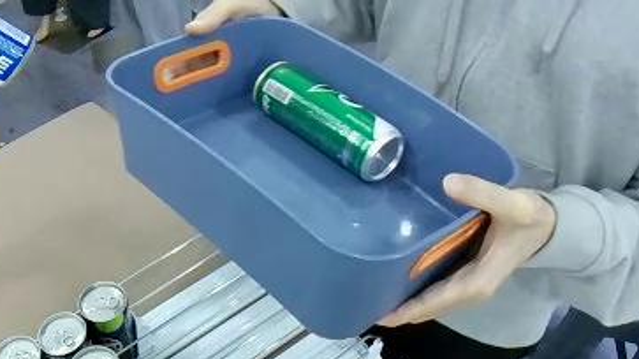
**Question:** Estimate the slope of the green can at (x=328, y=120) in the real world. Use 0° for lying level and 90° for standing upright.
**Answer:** 1 degree

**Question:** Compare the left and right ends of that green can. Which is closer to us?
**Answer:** right

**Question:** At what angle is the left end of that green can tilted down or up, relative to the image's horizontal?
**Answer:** up by 35 degrees

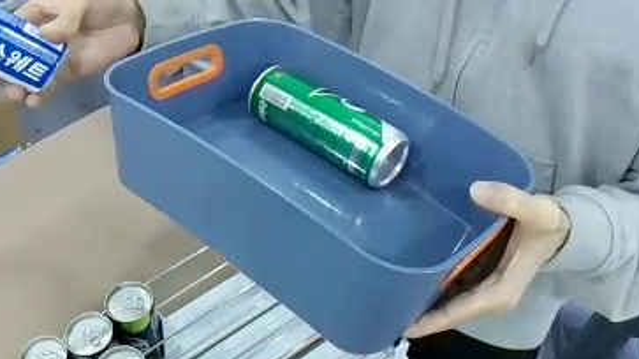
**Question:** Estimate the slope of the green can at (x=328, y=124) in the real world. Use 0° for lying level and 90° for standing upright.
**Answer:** 1 degree

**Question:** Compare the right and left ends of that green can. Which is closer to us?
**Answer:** right

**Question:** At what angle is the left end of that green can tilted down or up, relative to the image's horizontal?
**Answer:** up by 28 degrees

